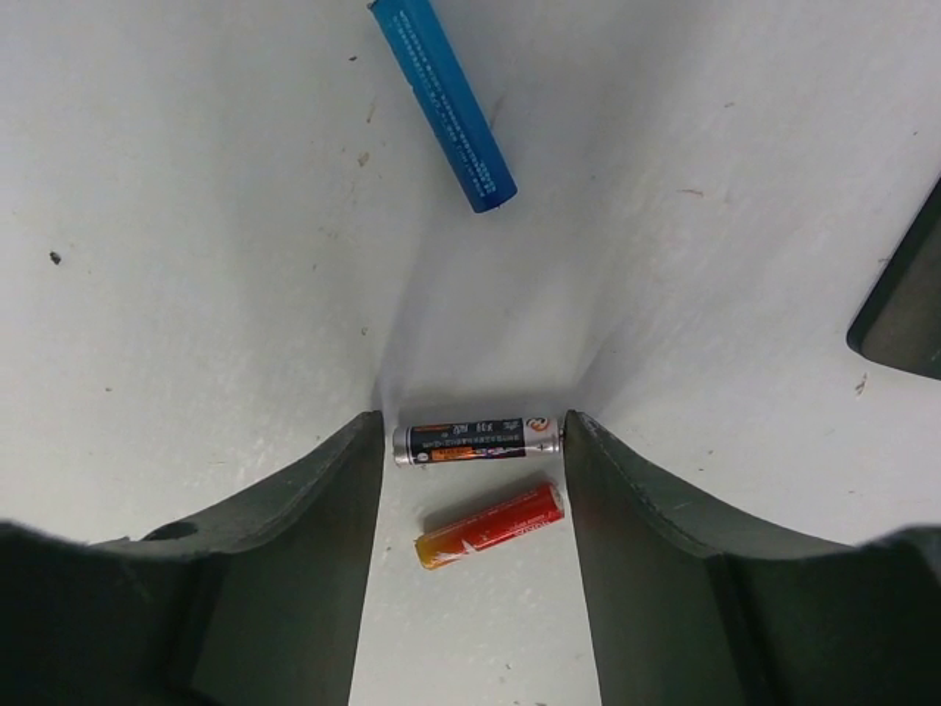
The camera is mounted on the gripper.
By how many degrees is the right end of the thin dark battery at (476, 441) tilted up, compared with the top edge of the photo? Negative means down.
4

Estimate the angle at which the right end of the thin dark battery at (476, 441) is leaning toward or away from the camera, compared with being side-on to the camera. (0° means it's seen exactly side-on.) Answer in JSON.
{"direction": "toward", "degrees": 1}

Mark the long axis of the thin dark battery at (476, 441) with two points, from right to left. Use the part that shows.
(559, 435) and (393, 447)

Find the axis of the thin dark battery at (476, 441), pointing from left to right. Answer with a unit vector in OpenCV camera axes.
[1.00, -0.07, -0.01]

